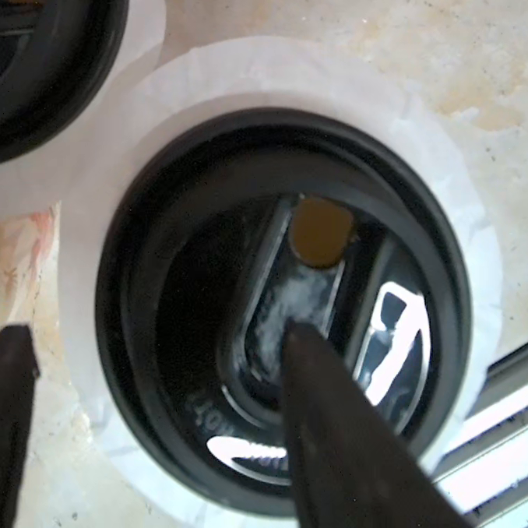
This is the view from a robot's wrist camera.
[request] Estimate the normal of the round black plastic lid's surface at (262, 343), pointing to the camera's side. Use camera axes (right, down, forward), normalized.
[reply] [0.16, 0.24, -0.96]
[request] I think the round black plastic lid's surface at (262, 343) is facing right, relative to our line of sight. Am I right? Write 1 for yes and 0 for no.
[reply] 1
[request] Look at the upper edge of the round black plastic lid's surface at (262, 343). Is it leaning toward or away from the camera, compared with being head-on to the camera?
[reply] Toward
